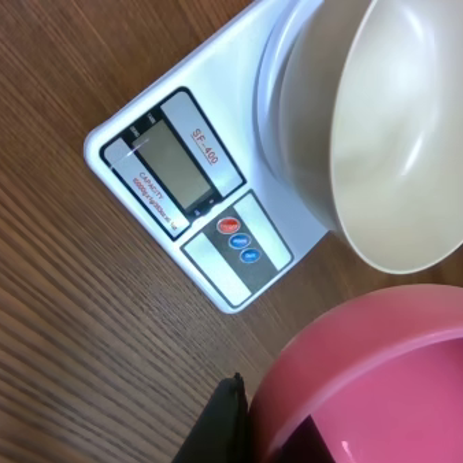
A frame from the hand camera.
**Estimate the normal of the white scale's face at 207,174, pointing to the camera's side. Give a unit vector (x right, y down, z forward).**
(0.44, 0.39, -0.81)

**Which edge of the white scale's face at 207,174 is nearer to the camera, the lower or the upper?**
Upper

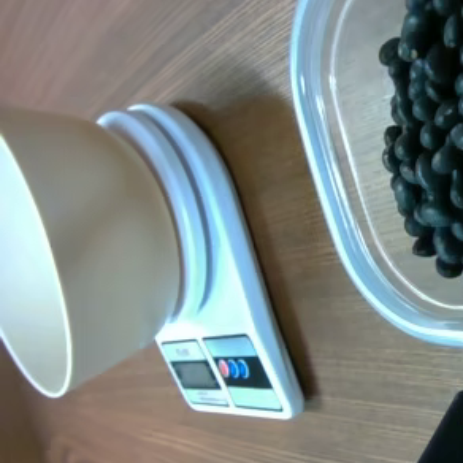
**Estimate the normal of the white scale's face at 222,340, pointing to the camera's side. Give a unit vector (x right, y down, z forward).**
(-0.83, 0.32, -0.46)

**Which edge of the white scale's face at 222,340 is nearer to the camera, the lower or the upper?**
Upper

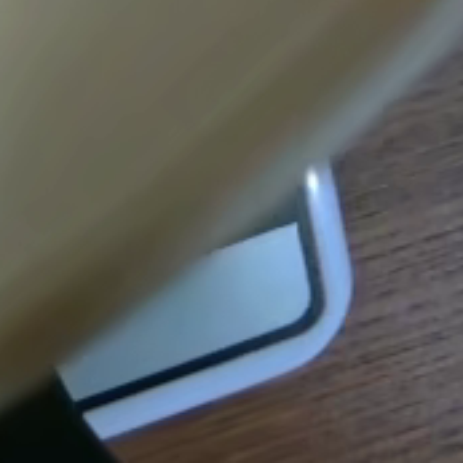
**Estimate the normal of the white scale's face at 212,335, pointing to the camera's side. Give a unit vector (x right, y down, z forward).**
(0.43, 0.38, -0.82)

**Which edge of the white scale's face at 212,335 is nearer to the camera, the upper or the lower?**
Upper

